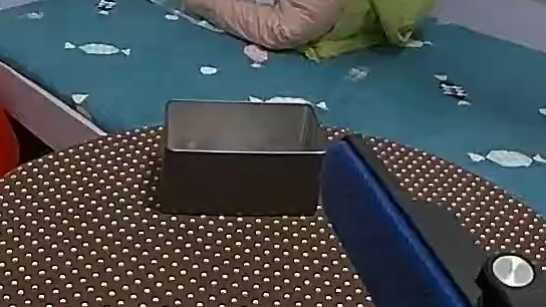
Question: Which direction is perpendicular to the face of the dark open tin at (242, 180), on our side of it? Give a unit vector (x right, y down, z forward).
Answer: x=0.15, y=0.54, z=-0.83

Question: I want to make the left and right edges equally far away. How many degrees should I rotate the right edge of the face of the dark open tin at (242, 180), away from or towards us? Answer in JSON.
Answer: {"turn": "towards", "degrees": 7}

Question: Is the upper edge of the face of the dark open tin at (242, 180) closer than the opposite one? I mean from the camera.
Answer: Yes

